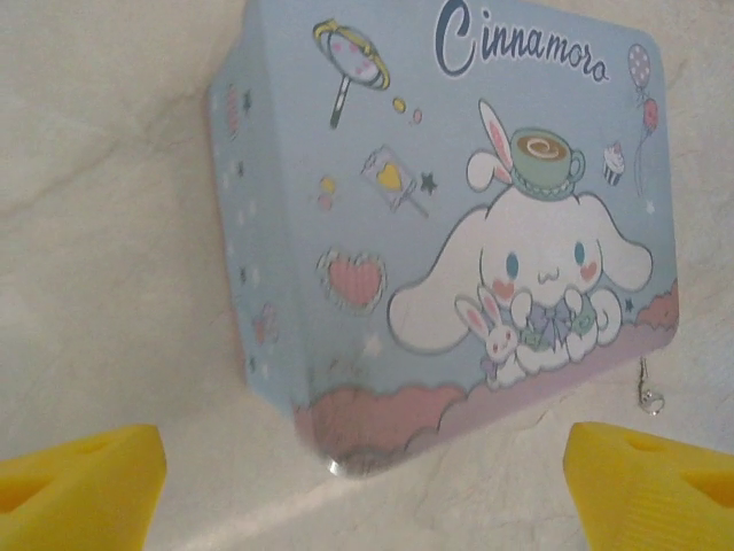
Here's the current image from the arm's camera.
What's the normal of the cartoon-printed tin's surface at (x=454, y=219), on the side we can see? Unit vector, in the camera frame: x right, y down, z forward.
x=0.52, y=0.01, z=-0.86
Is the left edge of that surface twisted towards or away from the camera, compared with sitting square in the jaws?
towards the camera
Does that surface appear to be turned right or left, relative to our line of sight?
right
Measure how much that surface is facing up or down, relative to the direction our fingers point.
up by 25°
